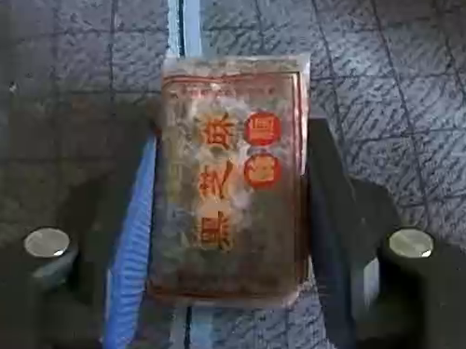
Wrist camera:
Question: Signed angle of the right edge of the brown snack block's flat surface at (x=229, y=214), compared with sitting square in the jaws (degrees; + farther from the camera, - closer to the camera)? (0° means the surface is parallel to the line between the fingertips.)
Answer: -7

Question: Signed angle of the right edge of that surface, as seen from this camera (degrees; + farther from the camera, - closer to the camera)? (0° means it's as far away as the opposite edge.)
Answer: -7

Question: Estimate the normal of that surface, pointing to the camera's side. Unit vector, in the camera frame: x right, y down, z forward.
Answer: [-0.11, 0.01, -0.99]

